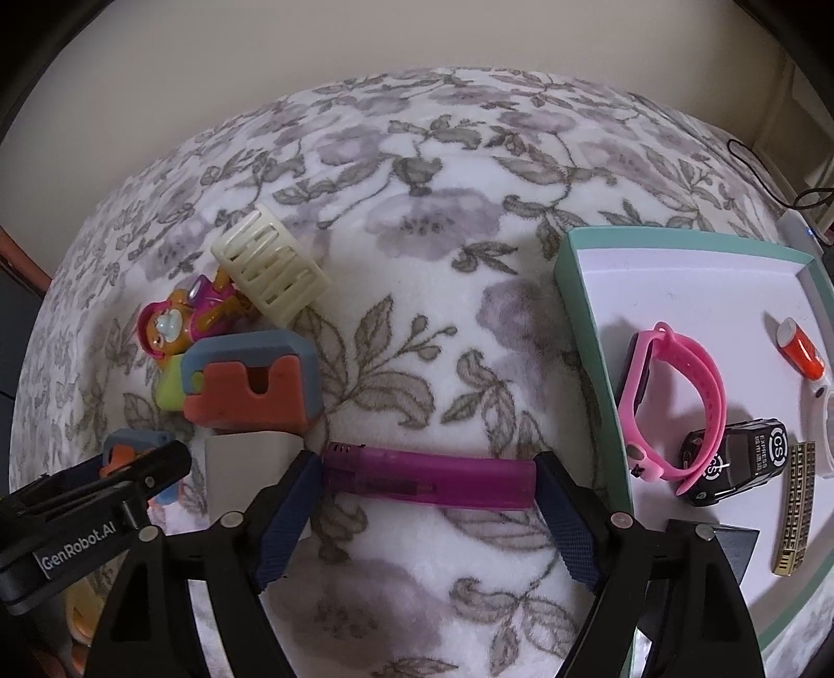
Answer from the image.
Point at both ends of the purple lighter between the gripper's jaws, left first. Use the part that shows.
(321, 462) and (535, 488)

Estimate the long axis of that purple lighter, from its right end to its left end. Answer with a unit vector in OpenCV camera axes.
[-0.98, -0.06, 0.17]

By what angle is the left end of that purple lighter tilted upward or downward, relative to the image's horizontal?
upward by 7°

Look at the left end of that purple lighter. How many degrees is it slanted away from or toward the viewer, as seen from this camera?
away from the viewer by 6°

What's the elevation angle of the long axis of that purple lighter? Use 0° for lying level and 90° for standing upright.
0°

